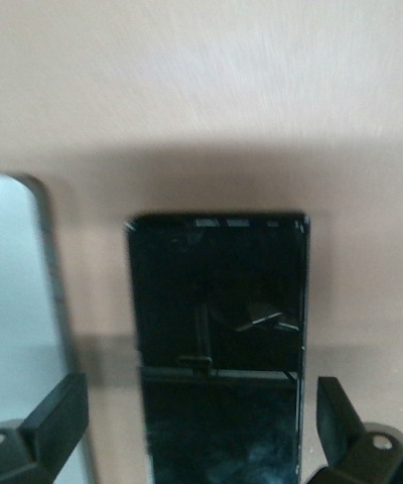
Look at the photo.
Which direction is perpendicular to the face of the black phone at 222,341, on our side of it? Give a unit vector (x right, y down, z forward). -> x=-0.14, y=0.27, z=-0.95
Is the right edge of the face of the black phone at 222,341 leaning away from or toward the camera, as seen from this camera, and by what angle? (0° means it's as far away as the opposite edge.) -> 6 deg toward.
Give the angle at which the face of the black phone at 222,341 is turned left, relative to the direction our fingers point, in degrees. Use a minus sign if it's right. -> 4
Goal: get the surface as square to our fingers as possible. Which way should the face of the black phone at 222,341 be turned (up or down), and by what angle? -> Turn it 9 deg up.
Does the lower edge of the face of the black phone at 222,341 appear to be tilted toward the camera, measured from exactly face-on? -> No.
